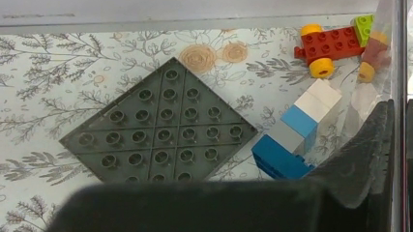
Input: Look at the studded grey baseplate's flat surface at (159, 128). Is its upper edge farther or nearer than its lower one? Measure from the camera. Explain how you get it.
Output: Normal (right, down, forward): x=-0.18, y=-0.33, z=-0.93
Result: Farther.
